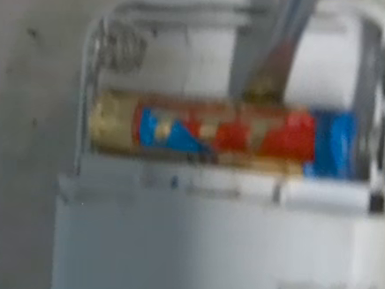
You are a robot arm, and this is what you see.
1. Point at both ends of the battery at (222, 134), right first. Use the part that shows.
(357, 151) and (89, 117)
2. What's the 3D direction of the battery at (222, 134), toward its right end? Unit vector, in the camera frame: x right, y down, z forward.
(0.94, 0.12, -0.33)
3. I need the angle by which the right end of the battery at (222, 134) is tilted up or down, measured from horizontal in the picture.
7 degrees down
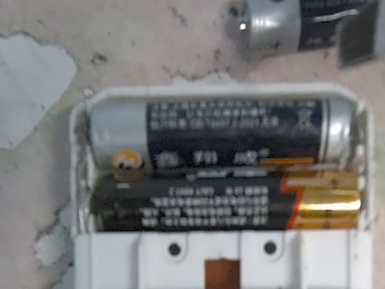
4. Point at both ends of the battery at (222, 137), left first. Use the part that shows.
(90, 145) and (355, 128)
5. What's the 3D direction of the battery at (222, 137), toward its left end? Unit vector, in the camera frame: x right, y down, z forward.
(-1.00, 0.07, 0.04)
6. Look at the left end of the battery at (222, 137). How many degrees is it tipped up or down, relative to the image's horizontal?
4 degrees down
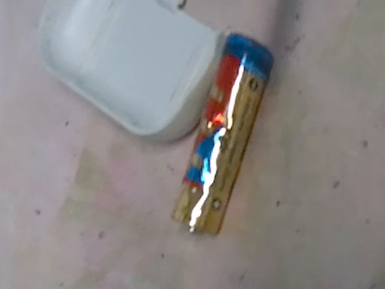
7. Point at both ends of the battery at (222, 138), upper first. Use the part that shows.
(255, 41) and (191, 232)
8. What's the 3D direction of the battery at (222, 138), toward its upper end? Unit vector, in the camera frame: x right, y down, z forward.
(0.36, -0.93, 0.05)
